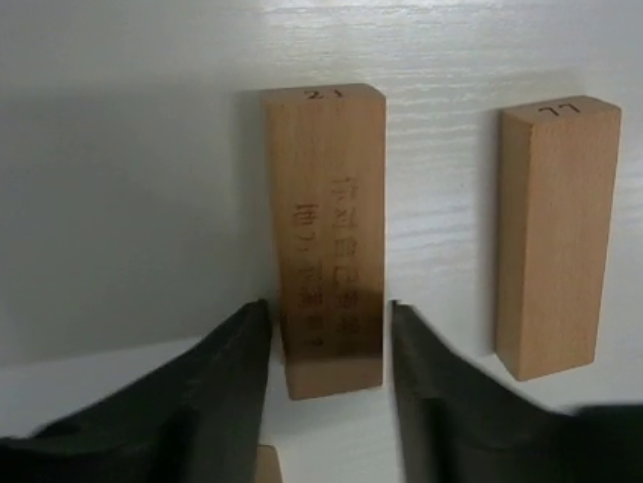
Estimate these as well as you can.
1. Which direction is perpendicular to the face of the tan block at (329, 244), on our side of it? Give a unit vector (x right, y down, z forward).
(0.15, 0.42, -0.90)
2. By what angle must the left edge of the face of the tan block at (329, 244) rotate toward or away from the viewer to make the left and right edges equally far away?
turn it away from the viewer by 10 degrees
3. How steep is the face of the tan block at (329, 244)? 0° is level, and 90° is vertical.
3 degrees
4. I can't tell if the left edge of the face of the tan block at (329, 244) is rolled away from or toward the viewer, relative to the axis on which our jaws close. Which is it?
toward the viewer
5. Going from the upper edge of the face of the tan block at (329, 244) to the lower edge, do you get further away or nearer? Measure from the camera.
further away
